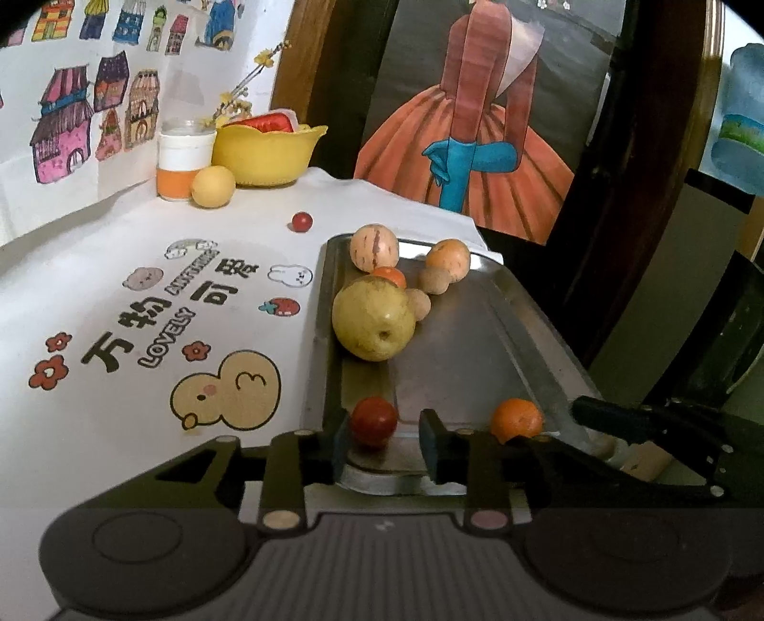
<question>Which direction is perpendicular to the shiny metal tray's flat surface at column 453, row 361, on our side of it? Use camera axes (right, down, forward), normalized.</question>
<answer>[0.20, -0.83, -0.52]</answer>
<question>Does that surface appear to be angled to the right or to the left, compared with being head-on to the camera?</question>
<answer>to the right</answer>
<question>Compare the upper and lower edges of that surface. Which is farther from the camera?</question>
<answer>the upper edge</answer>
